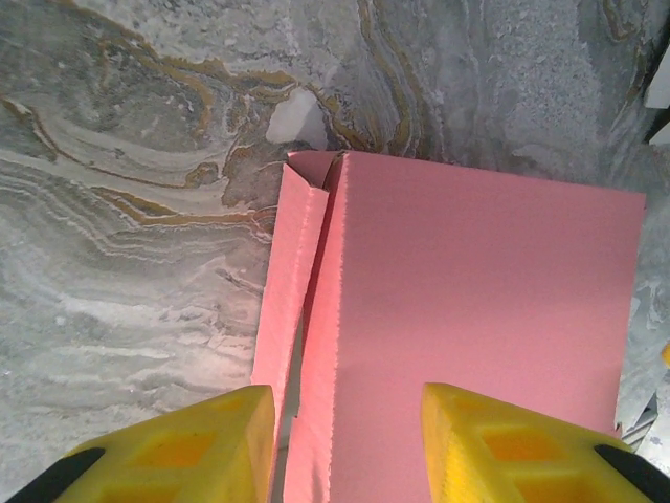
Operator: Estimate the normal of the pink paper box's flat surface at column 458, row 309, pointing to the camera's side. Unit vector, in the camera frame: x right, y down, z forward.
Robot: (0.53, 0.13, -0.84)
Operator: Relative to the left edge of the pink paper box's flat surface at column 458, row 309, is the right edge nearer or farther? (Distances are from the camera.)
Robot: Farther.
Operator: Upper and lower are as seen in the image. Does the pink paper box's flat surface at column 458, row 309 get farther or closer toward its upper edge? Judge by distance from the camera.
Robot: Closer.
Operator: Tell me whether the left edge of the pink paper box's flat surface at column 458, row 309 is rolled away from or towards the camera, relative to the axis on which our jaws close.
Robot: Towards the camera.
